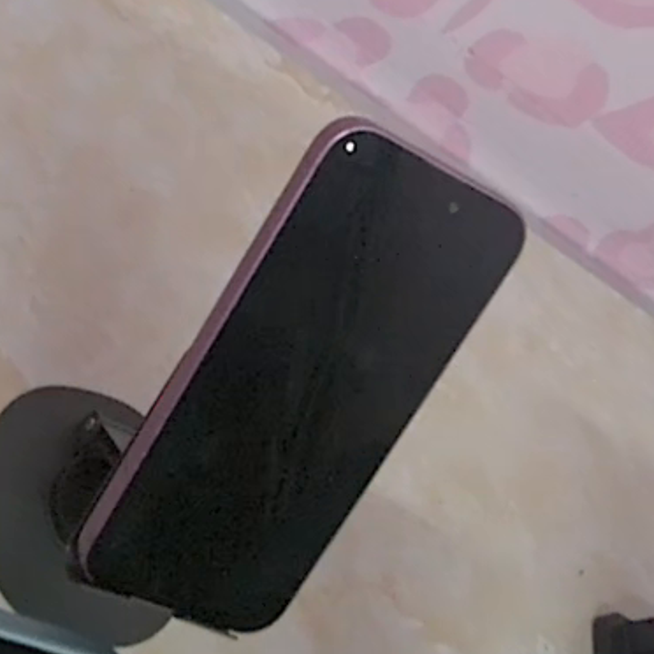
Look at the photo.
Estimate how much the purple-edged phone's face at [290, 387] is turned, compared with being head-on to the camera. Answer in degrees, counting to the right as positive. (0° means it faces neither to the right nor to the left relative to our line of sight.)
23

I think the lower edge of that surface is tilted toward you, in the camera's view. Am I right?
no

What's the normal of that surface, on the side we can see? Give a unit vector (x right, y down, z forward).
x=0.36, y=0.49, z=-0.80

